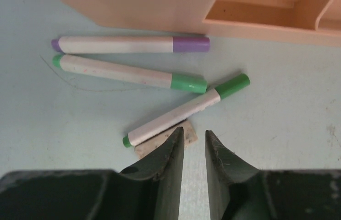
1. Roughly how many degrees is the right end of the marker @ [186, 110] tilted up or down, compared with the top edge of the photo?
28 deg up
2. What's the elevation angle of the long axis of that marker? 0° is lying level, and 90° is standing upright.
1 deg
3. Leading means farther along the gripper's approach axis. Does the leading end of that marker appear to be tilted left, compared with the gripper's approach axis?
no
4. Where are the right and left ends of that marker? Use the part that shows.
[248, 78] and [123, 143]
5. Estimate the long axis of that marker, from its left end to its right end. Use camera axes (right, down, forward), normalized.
x=0.88, y=-0.46, z=-0.07
